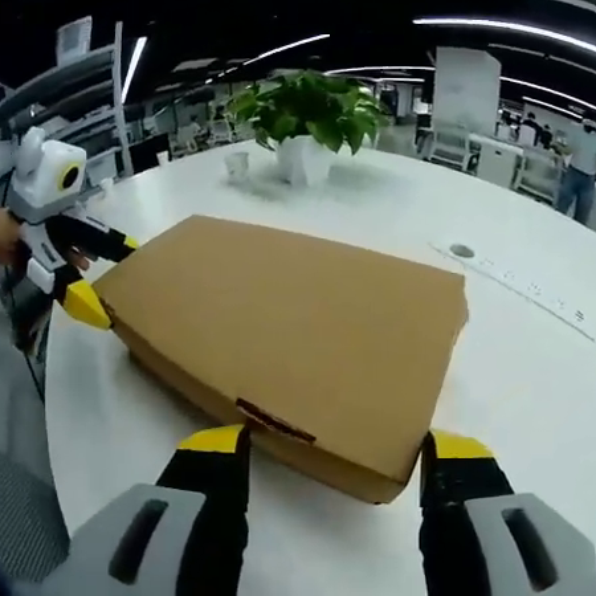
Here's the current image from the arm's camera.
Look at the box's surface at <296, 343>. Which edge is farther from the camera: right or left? left
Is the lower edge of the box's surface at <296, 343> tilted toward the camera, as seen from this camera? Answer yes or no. yes
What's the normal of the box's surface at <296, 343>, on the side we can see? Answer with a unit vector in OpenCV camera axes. [-0.09, -0.77, -0.63]
